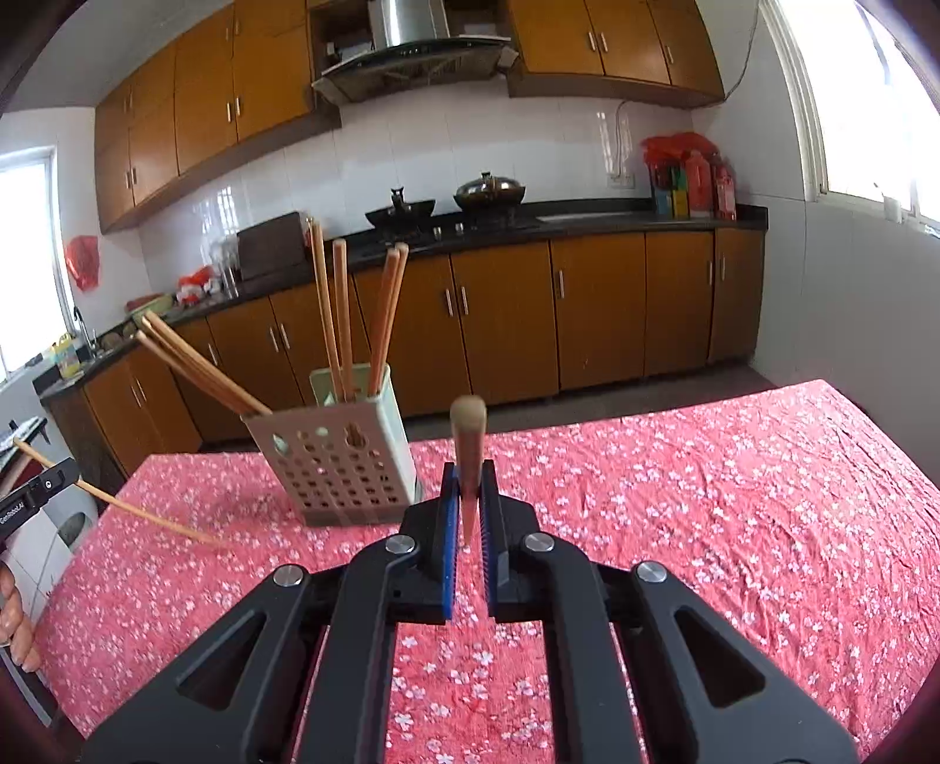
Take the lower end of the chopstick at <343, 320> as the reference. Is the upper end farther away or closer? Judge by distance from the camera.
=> closer
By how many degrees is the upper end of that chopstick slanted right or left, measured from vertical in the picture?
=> 4 degrees left
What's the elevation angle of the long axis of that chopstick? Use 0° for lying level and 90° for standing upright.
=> 69 degrees
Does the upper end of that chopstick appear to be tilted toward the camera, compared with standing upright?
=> yes
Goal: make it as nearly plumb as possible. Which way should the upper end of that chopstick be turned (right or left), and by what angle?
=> turn it 9 degrees left
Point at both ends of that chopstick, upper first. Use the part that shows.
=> <340, 239> and <350, 401>
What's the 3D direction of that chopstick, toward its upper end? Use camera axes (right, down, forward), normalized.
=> x=0.14, y=-0.75, z=-0.65
